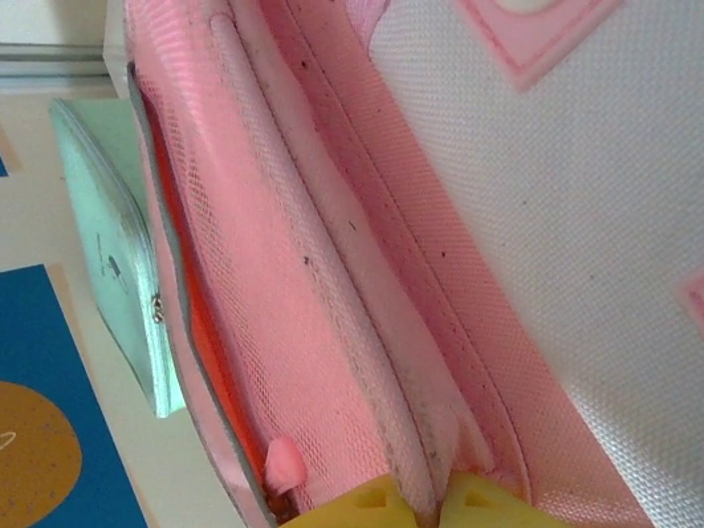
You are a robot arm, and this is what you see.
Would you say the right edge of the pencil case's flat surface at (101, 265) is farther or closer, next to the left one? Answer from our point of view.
Closer.
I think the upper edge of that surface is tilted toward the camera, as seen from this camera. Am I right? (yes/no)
Yes.
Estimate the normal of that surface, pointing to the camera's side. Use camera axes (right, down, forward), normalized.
x=-0.81, y=0.25, z=-0.52
